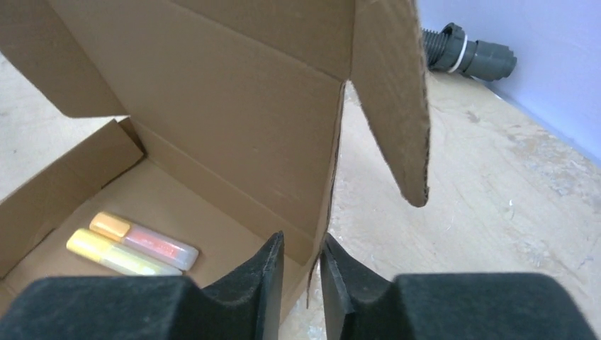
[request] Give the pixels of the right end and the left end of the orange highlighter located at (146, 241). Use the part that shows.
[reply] (194, 263) and (93, 218)
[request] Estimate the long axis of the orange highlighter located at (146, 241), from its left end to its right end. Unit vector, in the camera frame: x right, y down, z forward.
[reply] (0.93, 0.35, -0.15)
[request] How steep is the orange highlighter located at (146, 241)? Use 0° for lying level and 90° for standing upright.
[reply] 3 degrees
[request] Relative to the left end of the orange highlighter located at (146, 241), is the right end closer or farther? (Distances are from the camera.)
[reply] closer
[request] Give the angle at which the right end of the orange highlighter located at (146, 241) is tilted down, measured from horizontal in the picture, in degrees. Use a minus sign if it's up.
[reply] 24
